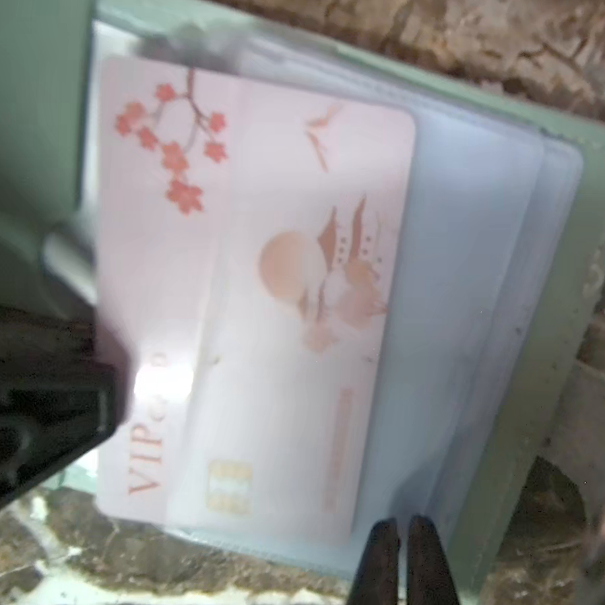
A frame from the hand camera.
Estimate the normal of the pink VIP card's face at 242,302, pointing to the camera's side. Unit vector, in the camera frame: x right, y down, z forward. (-0.19, 0.29, -0.94)
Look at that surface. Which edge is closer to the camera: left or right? the right edge
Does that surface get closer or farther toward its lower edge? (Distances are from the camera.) farther
